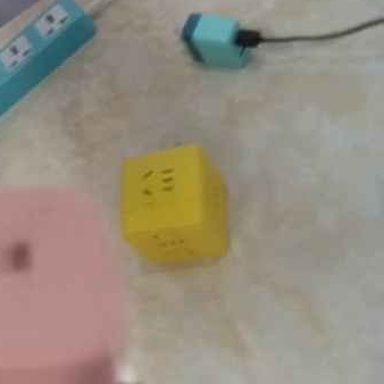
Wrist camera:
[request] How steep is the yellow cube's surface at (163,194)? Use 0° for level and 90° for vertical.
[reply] 1°
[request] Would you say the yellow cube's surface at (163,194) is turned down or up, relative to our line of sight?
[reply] up
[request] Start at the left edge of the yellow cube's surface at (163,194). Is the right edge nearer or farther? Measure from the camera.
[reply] nearer
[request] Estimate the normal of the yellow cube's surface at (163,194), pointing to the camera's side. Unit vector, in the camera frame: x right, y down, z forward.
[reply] [-0.36, -0.41, -0.84]
